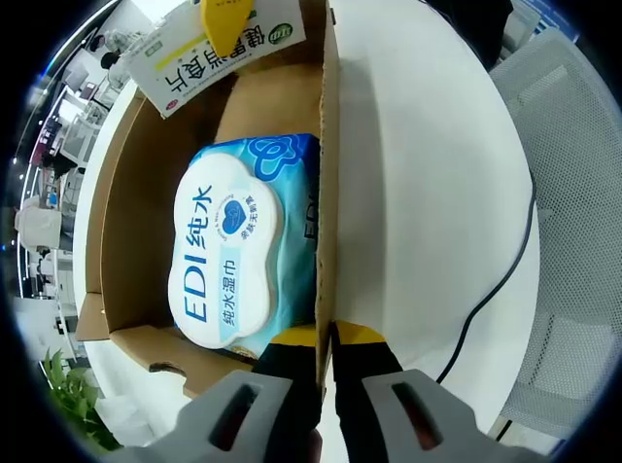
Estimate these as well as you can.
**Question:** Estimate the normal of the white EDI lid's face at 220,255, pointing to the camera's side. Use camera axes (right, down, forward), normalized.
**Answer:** [-0.20, -0.10, -0.97]

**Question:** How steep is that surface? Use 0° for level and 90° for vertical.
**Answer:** 2 degrees

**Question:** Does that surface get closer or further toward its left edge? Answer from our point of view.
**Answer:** further

